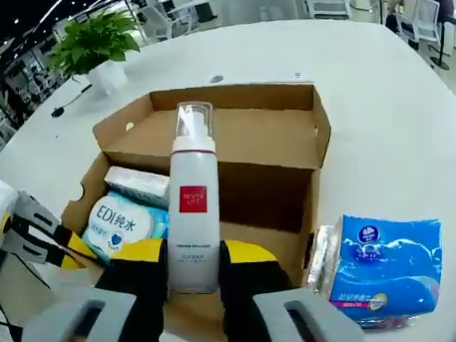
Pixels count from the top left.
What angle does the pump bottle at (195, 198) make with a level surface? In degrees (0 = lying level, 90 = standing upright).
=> 16°
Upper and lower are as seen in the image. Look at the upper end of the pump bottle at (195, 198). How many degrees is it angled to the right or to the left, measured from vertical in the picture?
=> right by 1°
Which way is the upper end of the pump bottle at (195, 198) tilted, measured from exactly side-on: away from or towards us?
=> away
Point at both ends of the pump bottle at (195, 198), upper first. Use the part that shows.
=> (195, 102) and (193, 293)
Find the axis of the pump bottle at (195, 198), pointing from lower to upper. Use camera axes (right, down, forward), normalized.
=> (-0.06, -0.92, 0.38)
